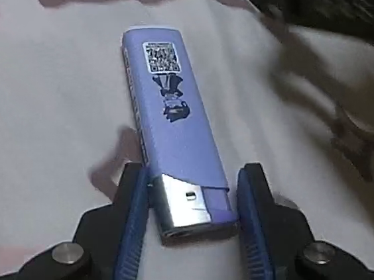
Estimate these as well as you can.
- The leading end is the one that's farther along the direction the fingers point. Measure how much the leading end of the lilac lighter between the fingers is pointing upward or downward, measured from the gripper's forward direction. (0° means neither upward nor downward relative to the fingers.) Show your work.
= Ends: upper [149, 24]; lower [202, 234]
Axis, lower to upper (right, down, forward): x=-0.23, y=-0.88, z=0.41
Fingers: x=-0.01, y=-0.42, z=0.91
Result: Upward by 40 degrees.
